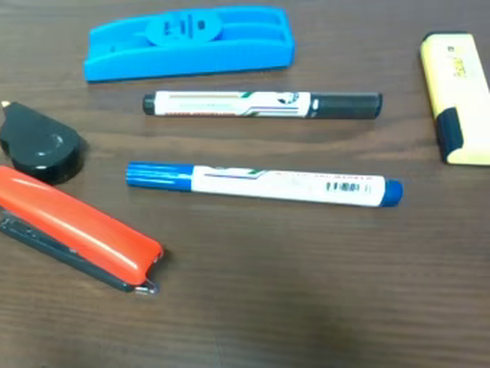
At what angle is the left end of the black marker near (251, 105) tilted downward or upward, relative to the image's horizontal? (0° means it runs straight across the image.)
1° up
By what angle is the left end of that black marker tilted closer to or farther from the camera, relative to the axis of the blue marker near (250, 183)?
2° closer
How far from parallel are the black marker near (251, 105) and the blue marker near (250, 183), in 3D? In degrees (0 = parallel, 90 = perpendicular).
2°
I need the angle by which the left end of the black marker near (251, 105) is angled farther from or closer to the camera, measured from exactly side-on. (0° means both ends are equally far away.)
4° closer
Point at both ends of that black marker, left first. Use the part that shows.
(142, 103) and (381, 106)
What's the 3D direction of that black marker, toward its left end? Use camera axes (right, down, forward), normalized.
x=-0.99, y=-0.09, z=-0.08
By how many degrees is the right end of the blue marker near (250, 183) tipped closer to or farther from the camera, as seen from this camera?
4° farther
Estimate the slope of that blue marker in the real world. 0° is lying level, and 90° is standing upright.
1°
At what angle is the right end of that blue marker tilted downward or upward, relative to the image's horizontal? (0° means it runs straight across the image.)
4° down
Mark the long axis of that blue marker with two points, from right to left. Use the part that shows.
(402, 194) and (126, 173)
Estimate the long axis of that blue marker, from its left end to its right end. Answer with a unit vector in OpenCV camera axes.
x=0.99, y=0.11, z=0.05
